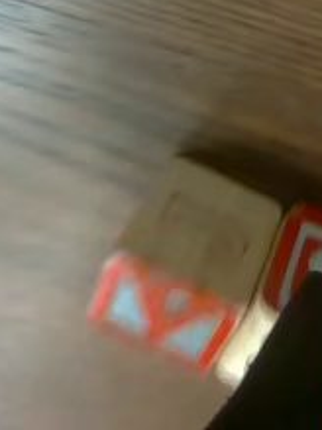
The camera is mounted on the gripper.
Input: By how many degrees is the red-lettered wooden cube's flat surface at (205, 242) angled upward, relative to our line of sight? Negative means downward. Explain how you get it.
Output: Normal (right, down, forward): [0.17, -0.55, -0.82]
Result: 32
